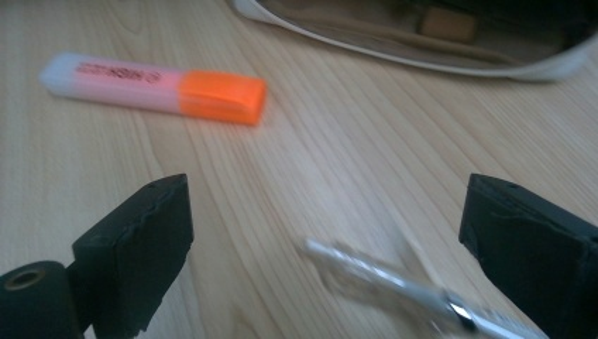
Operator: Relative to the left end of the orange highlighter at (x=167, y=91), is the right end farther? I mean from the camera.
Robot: No
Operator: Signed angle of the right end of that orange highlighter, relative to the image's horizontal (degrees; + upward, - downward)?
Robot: -8
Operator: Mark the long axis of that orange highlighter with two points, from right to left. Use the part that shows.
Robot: (x=265, y=104) and (x=40, y=73)
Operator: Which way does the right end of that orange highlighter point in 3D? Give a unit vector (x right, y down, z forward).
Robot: [0.98, 0.16, -0.11]
